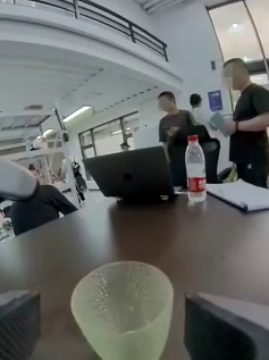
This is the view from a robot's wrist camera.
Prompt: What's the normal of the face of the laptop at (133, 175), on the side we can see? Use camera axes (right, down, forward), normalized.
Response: (-0.22, 0.68, -0.70)

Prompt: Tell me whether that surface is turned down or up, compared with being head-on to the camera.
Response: Down

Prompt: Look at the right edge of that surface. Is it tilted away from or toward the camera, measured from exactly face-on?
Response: Toward

